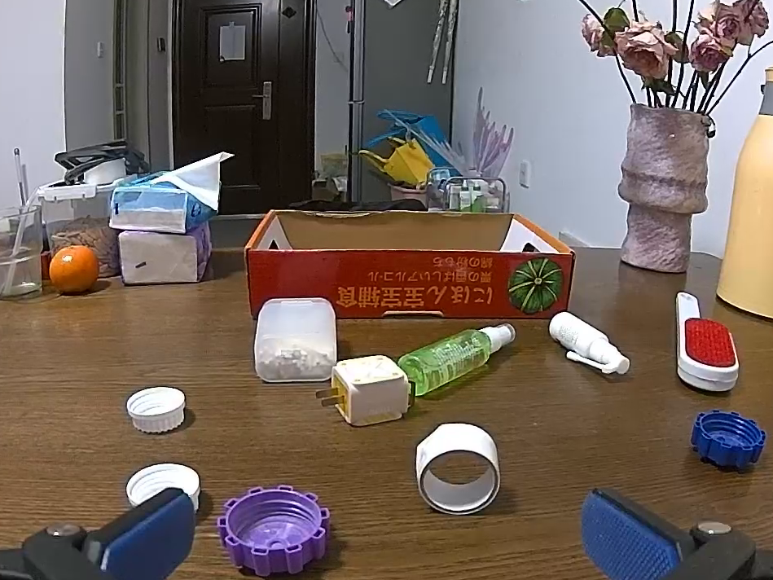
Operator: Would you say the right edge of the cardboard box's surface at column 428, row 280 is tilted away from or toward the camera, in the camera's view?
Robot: away
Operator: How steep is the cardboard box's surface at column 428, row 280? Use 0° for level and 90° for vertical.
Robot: 89 deg
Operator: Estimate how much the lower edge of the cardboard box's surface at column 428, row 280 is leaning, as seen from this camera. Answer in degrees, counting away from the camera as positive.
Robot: 18
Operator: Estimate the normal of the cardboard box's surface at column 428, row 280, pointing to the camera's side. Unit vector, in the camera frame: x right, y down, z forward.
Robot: x=0.07, y=0.33, z=-0.94
